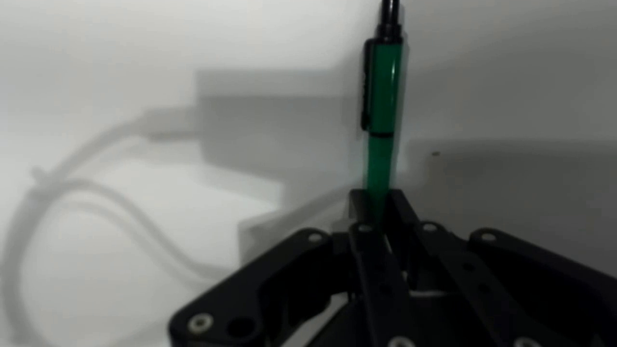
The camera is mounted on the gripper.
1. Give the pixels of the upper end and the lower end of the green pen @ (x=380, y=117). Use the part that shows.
(x=385, y=0) and (x=375, y=224)
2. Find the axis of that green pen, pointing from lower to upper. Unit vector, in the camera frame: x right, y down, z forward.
(-0.04, -0.92, -0.38)
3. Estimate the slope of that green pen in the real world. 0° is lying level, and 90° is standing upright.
2 degrees.
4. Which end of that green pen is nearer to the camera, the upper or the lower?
The upper end.
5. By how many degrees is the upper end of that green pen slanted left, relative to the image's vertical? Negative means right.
-3
